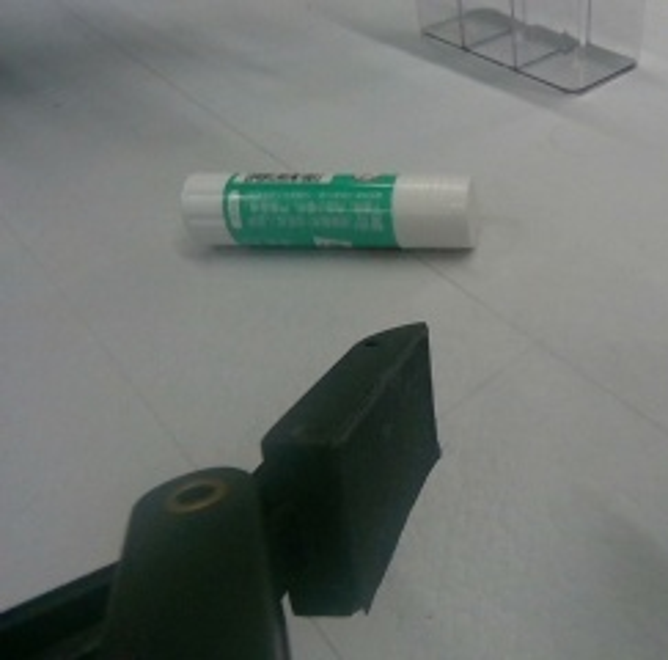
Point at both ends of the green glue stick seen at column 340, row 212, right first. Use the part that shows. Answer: column 474, row 216 and column 183, row 209
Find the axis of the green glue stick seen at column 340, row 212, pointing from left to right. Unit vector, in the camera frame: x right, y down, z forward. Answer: (0.94, 0.02, -0.35)
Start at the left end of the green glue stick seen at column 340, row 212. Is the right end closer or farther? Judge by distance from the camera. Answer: Closer.
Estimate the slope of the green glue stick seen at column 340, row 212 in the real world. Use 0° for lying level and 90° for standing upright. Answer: 0°.
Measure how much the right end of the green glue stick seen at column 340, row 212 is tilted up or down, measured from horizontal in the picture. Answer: Down by 1°.
